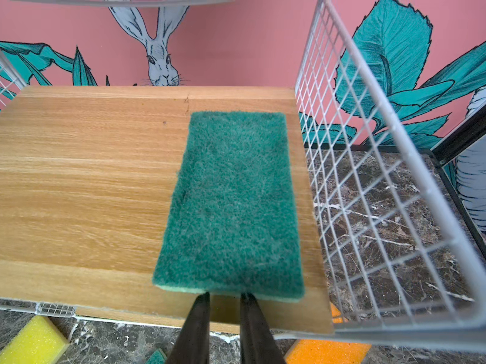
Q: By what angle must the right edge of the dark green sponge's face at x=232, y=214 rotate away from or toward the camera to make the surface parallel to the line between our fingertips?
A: turn it 3° away from the camera
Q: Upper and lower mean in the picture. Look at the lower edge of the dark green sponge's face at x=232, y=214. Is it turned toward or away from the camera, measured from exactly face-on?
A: toward
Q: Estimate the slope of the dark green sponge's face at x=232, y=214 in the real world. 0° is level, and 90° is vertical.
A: 0°
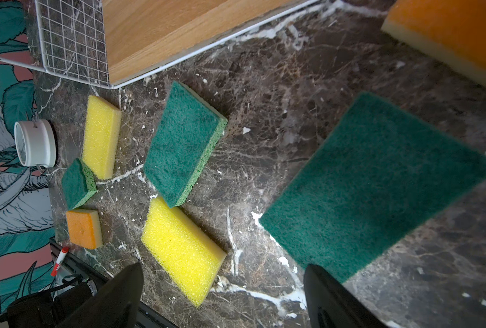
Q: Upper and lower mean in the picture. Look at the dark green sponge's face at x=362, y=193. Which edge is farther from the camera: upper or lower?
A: lower
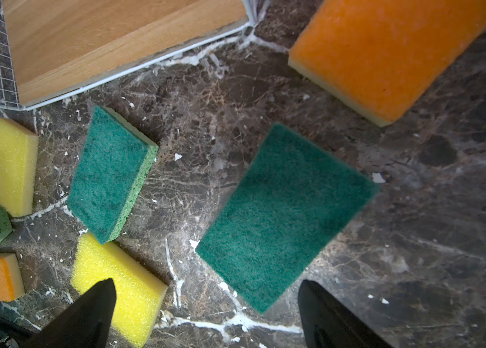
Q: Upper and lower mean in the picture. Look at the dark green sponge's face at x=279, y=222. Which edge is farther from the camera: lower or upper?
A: lower
